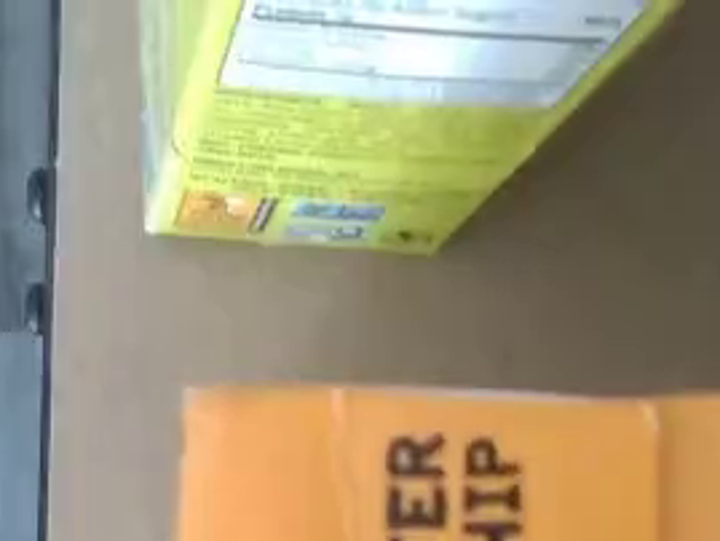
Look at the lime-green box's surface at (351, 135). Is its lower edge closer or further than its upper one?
Further
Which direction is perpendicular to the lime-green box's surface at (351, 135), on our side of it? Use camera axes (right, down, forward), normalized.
x=-0.04, y=0.97, z=-0.25
